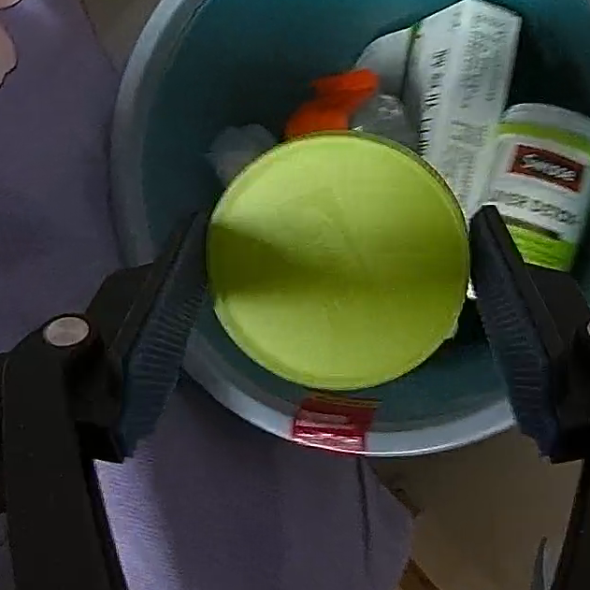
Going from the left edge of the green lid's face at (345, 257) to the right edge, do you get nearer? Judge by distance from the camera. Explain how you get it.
Normal (right, down, forward): [-0.24, 0.28, -0.93]
Result: Yep

